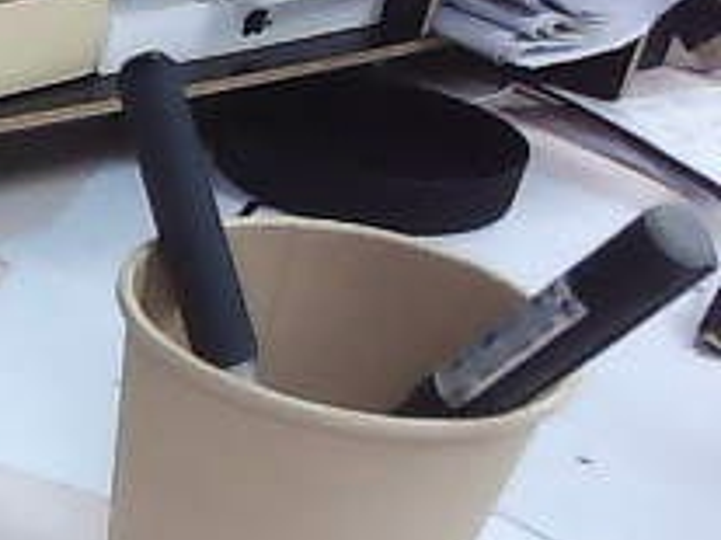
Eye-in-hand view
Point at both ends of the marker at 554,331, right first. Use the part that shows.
704,223 and 415,430
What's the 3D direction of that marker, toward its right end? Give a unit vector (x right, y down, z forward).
x=0.53, y=-0.52, z=-0.67
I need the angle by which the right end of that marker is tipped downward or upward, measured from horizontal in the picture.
up by 36 degrees
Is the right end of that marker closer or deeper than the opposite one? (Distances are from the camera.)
closer
